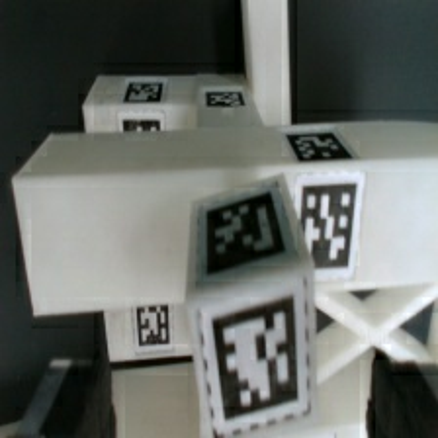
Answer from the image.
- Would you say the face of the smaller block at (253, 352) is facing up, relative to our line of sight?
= No.
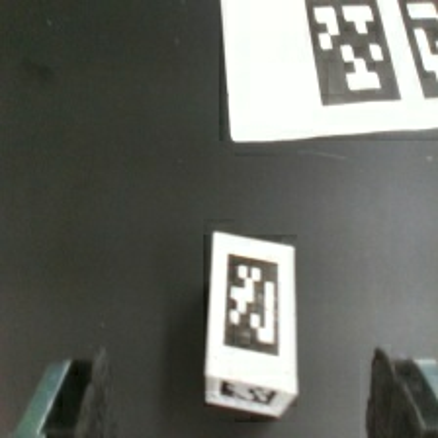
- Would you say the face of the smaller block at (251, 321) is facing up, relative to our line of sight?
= Yes.
